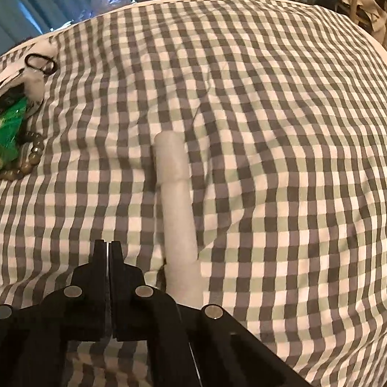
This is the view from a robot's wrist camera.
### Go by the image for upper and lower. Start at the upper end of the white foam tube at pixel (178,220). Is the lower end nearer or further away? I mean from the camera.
Nearer

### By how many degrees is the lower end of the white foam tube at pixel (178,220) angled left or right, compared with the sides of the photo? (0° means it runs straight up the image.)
6° right

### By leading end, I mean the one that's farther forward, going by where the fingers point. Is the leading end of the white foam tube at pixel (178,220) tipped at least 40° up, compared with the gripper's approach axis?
Yep

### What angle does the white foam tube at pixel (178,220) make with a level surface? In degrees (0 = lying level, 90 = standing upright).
1°

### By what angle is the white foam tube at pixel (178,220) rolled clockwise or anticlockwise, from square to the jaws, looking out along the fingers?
3° anticlockwise

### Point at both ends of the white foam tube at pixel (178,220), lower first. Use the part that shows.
(184,310) and (164,131)

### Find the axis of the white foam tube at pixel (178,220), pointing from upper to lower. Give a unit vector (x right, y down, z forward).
x=0.16, y=0.95, z=-0.27

